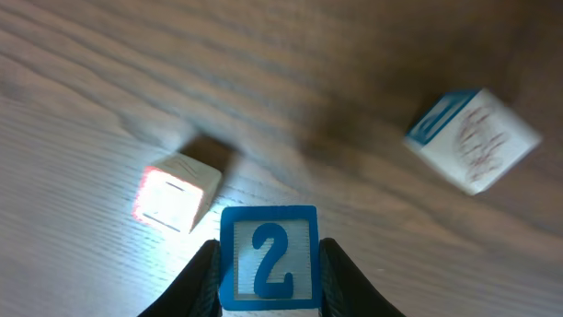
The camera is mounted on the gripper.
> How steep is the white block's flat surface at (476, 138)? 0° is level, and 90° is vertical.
1 degree
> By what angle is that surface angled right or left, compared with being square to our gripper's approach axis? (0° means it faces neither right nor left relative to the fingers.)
left by 9 degrees
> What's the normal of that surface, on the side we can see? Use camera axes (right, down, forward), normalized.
[-0.11, 0.22, -0.97]
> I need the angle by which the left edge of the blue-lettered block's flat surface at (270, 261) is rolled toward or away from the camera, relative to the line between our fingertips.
toward the camera by 1 degree
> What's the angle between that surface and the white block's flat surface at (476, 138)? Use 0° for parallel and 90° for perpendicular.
29 degrees
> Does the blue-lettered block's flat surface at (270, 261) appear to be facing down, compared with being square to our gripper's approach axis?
nope
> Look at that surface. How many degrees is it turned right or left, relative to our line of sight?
right by 2 degrees
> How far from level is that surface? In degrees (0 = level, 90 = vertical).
28 degrees
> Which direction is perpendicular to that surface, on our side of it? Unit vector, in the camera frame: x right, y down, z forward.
[0.07, -0.25, -0.97]
